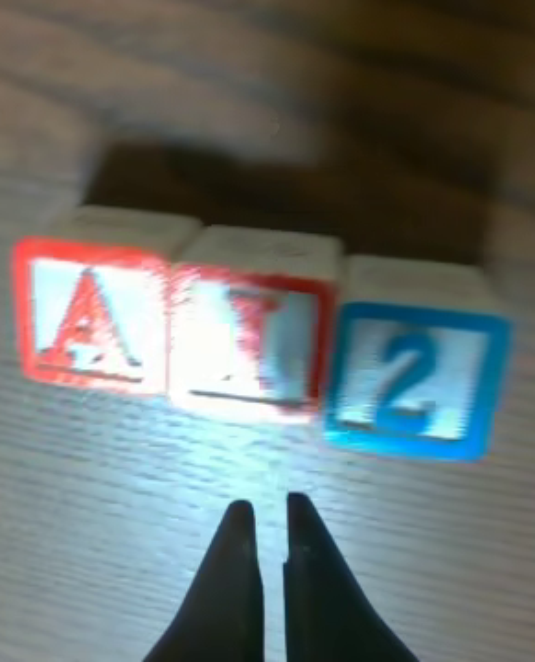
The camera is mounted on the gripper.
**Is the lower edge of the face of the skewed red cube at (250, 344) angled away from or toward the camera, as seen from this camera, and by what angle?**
23 degrees away

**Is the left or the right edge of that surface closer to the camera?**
Right

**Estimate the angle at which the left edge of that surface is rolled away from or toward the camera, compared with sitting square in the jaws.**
9 degrees away

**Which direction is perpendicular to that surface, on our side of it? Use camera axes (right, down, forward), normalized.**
x=-0.14, y=0.37, z=-0.92

